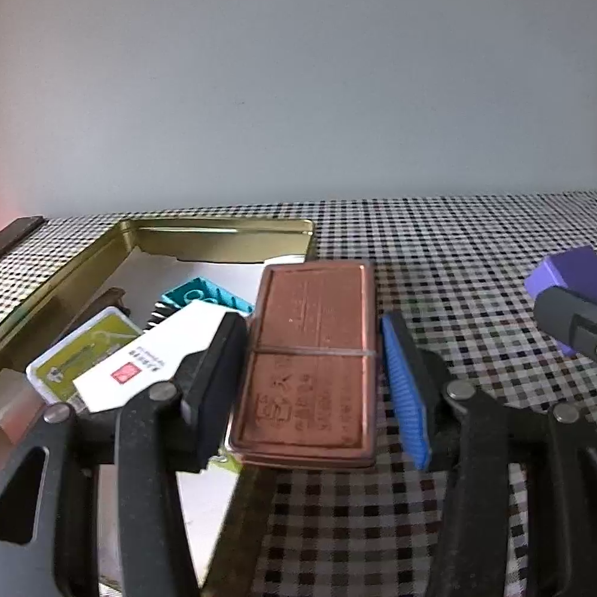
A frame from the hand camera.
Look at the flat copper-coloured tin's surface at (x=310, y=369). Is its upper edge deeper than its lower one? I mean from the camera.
yes

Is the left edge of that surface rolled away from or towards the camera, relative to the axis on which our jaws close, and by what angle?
5 degrees away from the camera

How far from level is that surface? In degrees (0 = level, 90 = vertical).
17 degrees

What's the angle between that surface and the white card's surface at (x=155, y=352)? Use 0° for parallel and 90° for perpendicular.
20 degrees

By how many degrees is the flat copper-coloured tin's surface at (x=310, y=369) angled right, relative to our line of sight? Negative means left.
-5

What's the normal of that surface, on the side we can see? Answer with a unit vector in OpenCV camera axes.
[-0.11, -0.60, -0.79]

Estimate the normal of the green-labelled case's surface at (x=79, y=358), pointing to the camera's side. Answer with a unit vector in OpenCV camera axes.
[0.34, -0.69, -0.64]

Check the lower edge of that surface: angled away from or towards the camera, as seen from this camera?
towards the camera

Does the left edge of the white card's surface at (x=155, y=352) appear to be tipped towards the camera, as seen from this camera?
no

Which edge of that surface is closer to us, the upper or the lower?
the lower edge

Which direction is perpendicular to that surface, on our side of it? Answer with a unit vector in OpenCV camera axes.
[-0.16, -0.83, -0.53]

